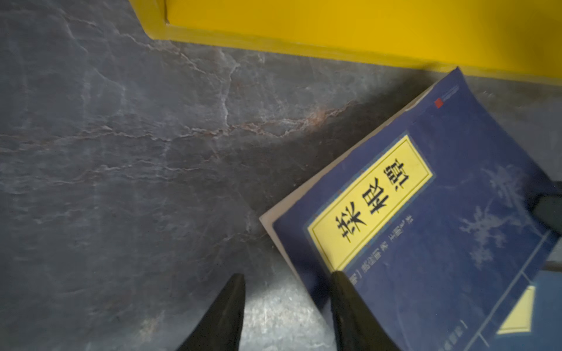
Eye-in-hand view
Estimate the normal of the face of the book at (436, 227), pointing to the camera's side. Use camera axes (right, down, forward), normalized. [0.24, -0.15, -0.96]
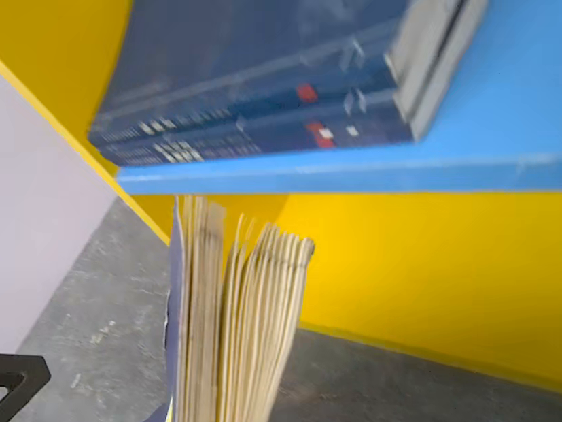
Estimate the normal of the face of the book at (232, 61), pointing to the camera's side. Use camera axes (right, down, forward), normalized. [-0.56, -0.48, -0.67]
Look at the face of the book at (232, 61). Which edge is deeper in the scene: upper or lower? the upper edge
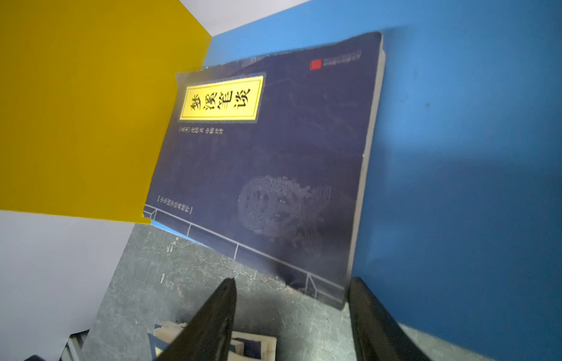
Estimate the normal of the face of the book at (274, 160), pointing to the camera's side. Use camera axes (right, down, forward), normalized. [-0.53, -0.20, -0.82]
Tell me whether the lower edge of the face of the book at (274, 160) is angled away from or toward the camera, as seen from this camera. toward the camera
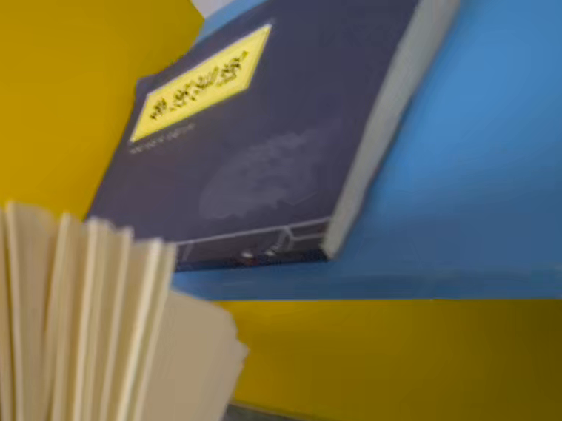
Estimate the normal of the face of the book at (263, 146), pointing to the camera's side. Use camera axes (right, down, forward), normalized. [-0.56, -0.56, -0.62]
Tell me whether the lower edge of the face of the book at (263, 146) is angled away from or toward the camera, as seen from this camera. toward the camera
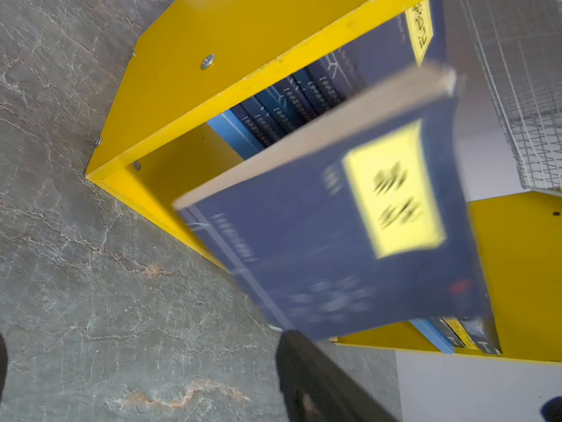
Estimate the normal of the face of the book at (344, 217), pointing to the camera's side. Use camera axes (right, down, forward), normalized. [0.11, 0.72, -0.69]
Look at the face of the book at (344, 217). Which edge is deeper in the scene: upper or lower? the lower edge
